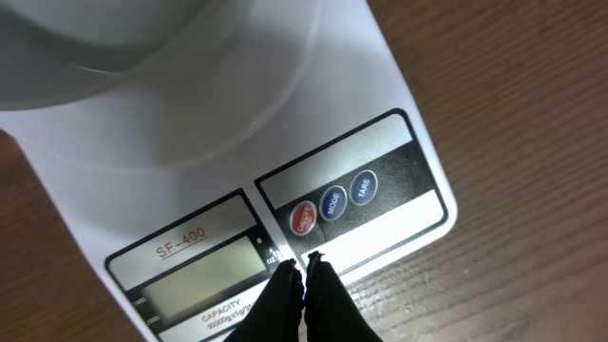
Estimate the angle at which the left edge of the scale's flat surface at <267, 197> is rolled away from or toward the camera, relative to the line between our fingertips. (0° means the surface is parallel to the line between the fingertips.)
toward by 4°
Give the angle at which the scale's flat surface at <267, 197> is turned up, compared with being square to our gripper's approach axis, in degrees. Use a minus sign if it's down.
17
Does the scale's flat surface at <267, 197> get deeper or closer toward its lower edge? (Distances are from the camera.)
deeper
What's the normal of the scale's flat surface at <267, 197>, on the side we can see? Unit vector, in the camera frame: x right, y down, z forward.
x=0.05, y=0.17, z=-0.98
